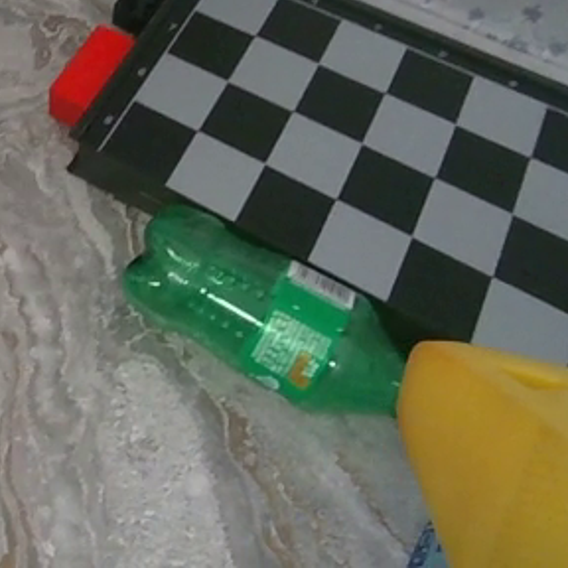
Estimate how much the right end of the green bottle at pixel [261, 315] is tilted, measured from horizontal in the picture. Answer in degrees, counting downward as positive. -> 28
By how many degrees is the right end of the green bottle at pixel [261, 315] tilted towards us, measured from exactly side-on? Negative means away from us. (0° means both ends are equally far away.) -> -2
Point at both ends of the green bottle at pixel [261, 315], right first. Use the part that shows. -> [405, 391] and [135, 248]
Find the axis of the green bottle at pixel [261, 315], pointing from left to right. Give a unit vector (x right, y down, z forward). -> x=0.89, y=0.45, z=0.04
